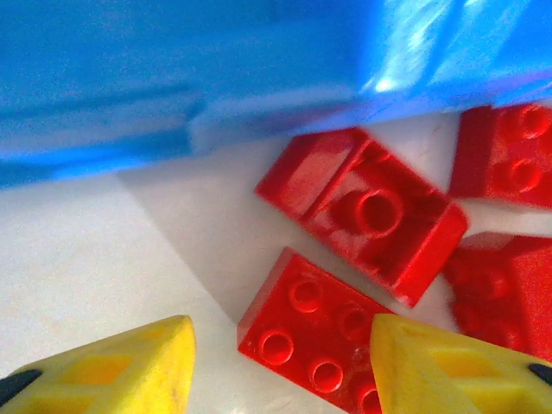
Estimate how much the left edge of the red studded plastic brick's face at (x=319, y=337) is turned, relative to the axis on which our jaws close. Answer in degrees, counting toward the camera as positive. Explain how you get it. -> Normal (right, down, forward): [-0.02, 0.05, -1.00]
Line between the fingertips: [1.00, -0.02, -0.02]
Result: 0
